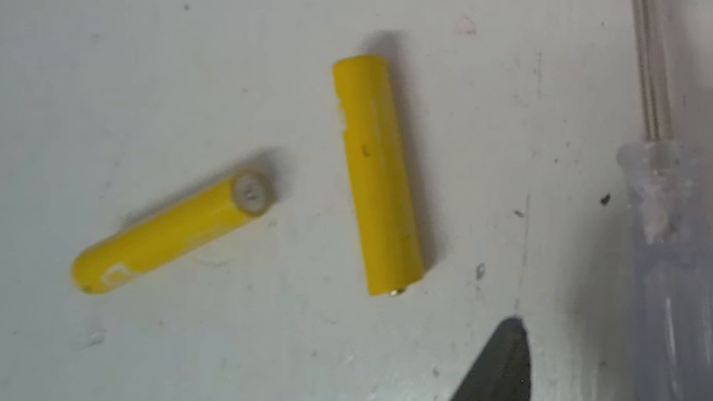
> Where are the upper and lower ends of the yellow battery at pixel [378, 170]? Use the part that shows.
[358, 56] and [399, 291]
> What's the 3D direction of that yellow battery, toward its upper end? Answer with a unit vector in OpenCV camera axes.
(-0.22, -0.98, 0.01)
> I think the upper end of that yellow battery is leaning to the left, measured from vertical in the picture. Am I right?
yes
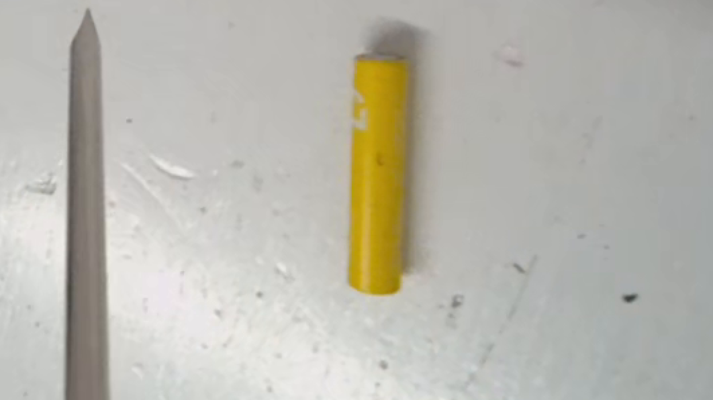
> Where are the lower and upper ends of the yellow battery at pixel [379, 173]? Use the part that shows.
[374, 294] and [384, 56]
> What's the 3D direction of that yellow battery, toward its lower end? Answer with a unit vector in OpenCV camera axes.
(-0.07, 0.96, 0.28)
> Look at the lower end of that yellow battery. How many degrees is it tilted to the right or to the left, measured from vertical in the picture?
2° left
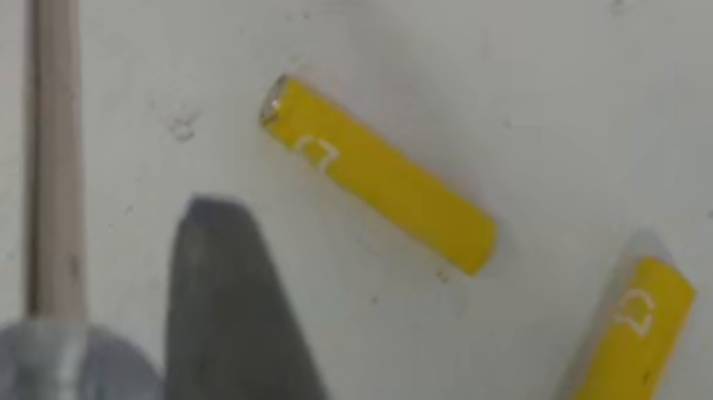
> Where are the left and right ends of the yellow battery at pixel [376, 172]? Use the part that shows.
[268, 93] and [491, 255]
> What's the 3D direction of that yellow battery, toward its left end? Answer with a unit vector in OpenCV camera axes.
(-0.81, -0.50, -0.30)
